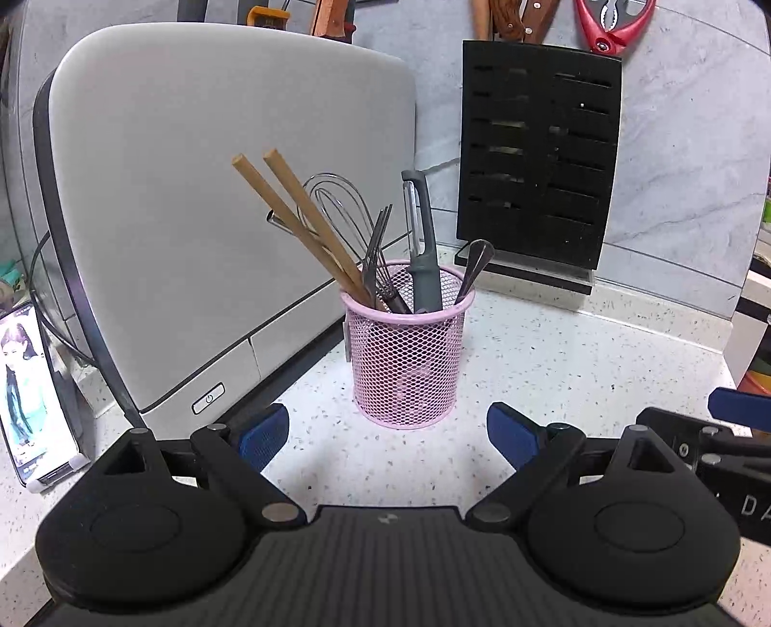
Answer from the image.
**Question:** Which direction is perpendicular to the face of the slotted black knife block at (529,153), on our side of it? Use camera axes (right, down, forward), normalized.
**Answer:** (-0.48, 0.45, -0.75)

